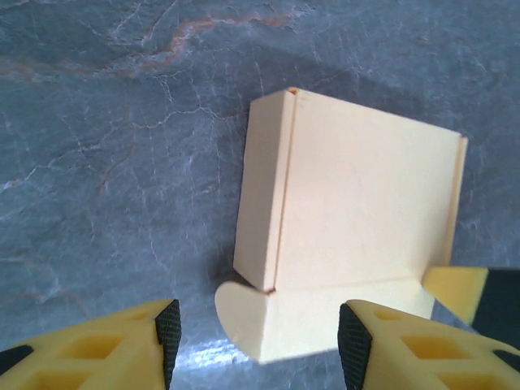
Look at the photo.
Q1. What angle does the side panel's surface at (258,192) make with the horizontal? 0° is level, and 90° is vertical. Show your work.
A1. Normal (right, down, forward): x=-0.88, y=-0.08, z=-0.46
Up: x=0.47, y=0.09, z=-0.88
Result: 89°

